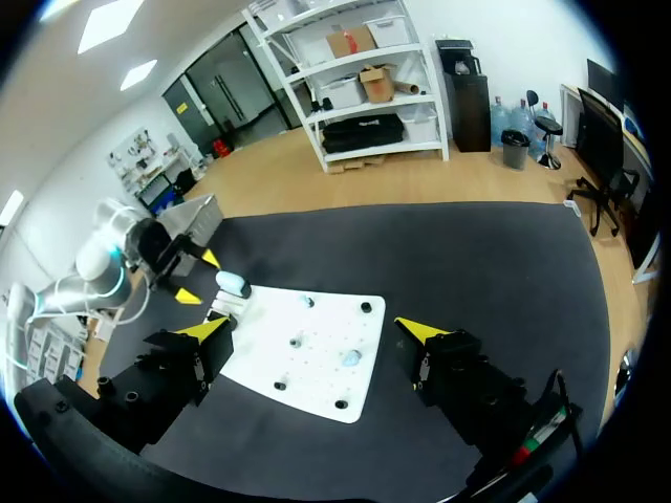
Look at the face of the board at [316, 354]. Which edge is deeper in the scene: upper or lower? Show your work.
Normal (right, down, forward): [-0.30, -0.62, -0.73]
Result: The upper edge.
